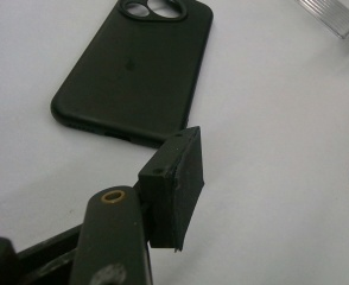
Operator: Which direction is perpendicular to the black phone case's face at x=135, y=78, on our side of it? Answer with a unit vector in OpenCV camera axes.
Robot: [0.14, -0.48, -0.87]
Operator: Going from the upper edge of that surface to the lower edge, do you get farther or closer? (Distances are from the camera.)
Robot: Closer
